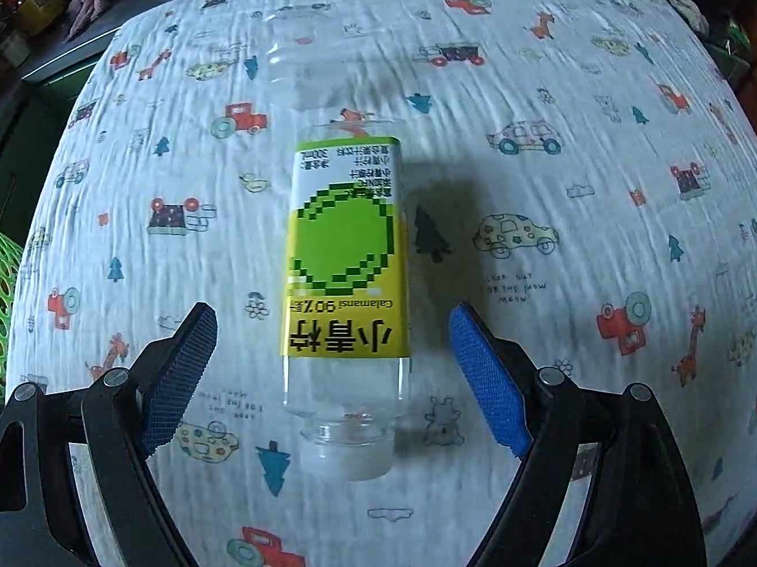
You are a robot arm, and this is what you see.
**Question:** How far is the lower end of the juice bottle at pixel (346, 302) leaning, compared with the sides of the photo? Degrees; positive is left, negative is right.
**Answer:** 0

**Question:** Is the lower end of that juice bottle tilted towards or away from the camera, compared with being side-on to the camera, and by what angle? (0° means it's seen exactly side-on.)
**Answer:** towards by 7°

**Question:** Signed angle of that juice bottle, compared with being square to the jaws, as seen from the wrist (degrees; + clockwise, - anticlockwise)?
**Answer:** 1

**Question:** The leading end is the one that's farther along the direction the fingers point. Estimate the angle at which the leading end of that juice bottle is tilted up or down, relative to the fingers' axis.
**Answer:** up by 55°

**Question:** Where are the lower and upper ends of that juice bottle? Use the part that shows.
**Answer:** (343, 480) and (346, 122)

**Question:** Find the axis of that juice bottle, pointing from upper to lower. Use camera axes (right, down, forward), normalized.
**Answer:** (0.02, 0.99, -0.15)

